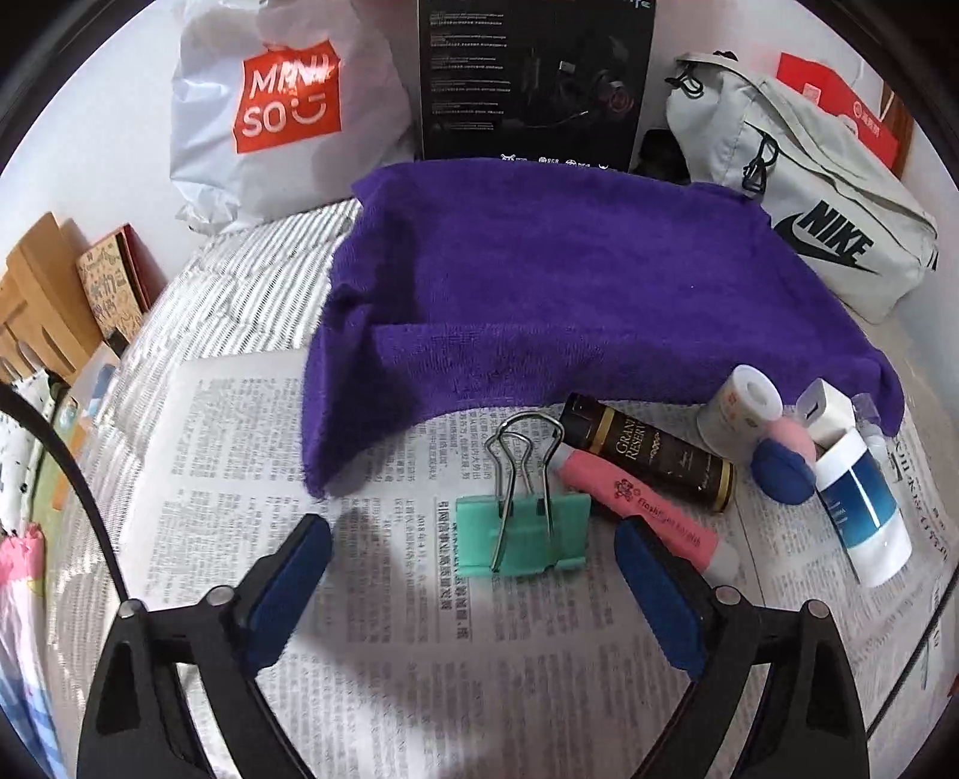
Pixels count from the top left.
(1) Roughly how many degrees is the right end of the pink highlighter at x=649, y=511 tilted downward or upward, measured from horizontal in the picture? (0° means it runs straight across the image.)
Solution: down by 34°
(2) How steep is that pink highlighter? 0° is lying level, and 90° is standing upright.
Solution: 2°
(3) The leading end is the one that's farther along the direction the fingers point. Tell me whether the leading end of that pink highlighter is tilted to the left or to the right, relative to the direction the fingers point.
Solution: left
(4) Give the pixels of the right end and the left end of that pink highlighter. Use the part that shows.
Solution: x=740, y=573 and x=556, y=450
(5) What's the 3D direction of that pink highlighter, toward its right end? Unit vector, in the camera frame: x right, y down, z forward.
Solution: x=0.78, y=0.49, z=-0.39
